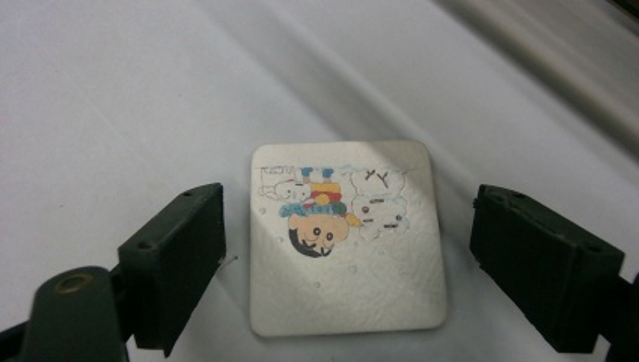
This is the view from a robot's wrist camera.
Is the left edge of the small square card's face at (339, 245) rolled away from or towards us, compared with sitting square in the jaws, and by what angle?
1 degree towards

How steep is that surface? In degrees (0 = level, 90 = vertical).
0 degrees

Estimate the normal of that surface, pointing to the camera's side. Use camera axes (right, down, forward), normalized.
[0.03, -0.25, -0.97]

